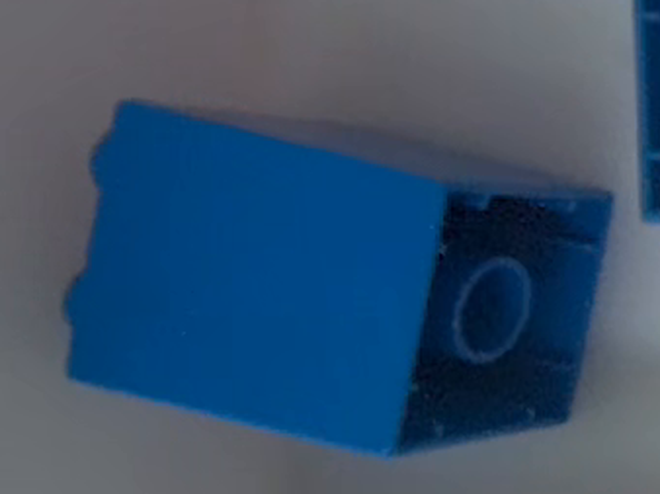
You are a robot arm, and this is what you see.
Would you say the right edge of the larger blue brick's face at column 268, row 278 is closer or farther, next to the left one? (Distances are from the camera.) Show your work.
Normal (right, down, forward): x=-0.62, y=0.02, z=-0.79
Result: Closer.
